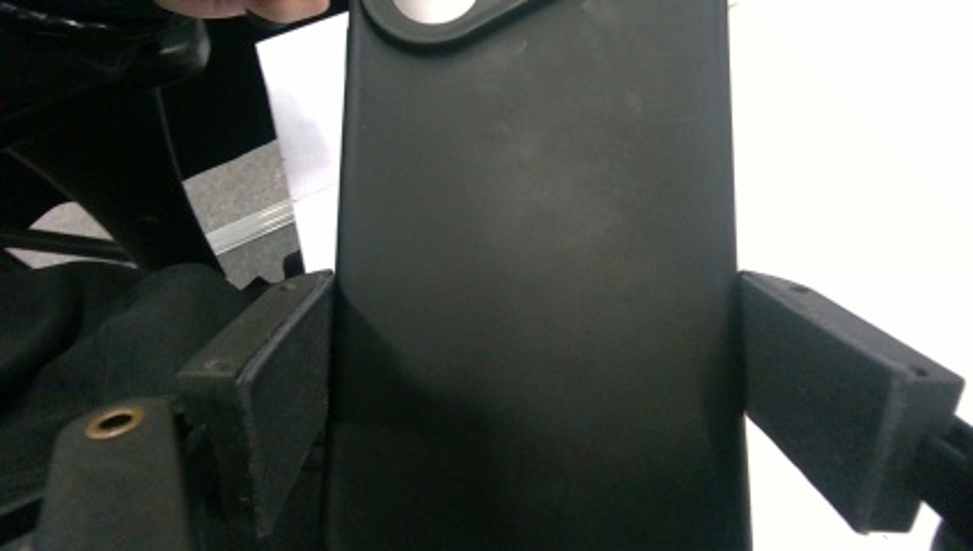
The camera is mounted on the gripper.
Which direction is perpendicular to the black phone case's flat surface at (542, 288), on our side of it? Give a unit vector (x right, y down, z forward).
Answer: x=-0.04, y=-0.10, z=-0.99
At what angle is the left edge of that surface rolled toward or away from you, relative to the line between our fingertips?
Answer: Away from me by 3°.
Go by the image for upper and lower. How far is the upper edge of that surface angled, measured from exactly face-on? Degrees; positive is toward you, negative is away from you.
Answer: -4
